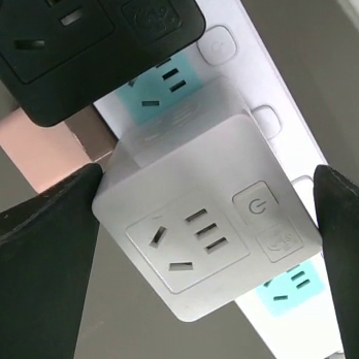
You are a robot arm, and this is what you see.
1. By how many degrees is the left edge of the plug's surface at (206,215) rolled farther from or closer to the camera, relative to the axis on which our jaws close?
7 degrees closer.
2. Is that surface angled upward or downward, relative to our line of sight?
Down.
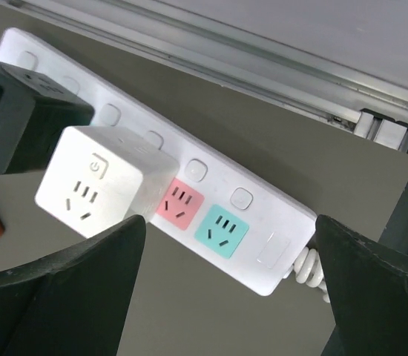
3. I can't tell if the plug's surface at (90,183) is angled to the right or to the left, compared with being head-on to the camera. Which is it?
Left.
